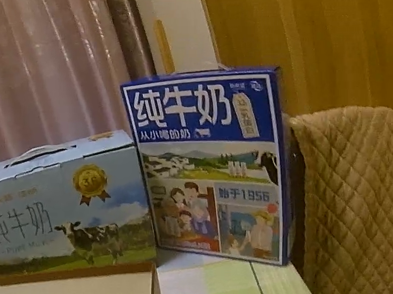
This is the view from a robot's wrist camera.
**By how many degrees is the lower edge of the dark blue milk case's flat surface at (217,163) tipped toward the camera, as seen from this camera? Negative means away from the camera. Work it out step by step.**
Normal (right, down, forward): (-0.34, 0.28, -0.90)
Result: -19

